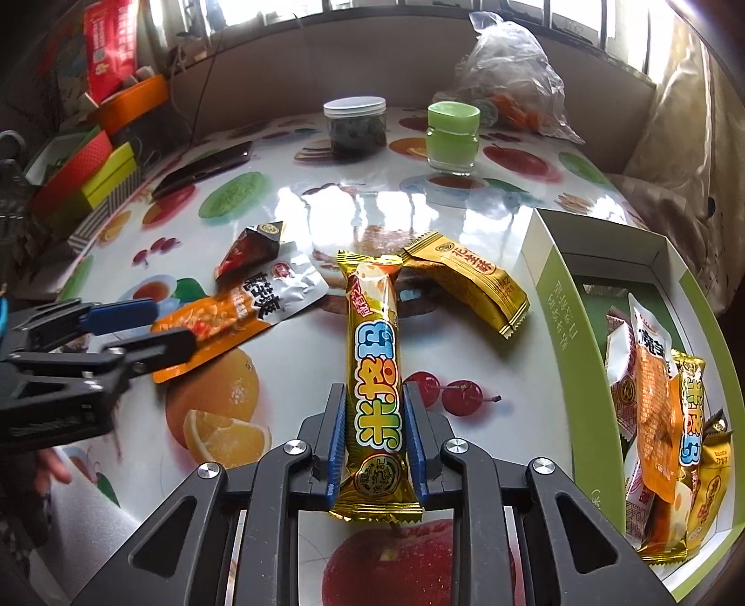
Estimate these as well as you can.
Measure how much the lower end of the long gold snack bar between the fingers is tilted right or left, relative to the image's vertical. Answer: right by 2 deg
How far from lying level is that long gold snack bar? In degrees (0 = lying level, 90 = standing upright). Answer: 2 deg
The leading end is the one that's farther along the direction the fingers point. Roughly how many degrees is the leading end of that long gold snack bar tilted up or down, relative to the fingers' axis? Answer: up by 43 deg
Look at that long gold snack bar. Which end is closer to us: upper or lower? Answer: lower
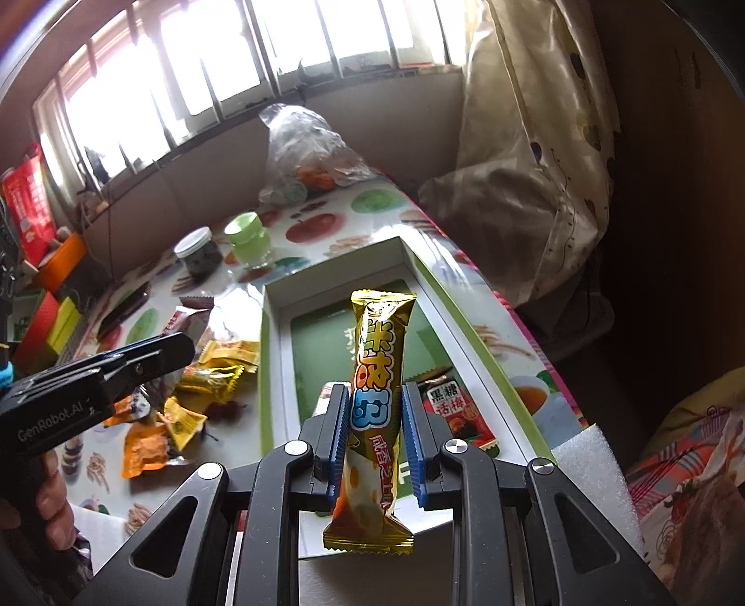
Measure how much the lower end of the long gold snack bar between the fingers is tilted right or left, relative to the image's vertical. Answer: left by 5 deg
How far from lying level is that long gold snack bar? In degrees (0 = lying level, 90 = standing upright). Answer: 7 deg
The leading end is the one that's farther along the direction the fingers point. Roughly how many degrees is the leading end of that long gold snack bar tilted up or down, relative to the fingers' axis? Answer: up by 40 deg
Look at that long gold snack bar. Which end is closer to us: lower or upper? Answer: lower
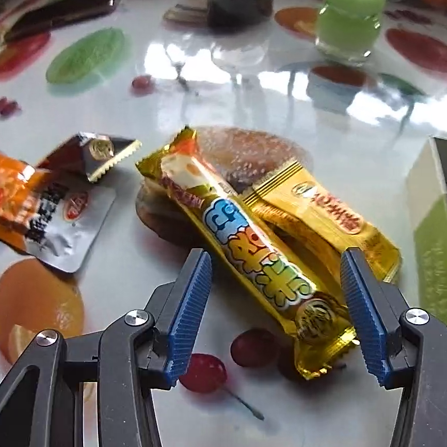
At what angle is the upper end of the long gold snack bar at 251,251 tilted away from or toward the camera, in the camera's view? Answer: away by 18 deg
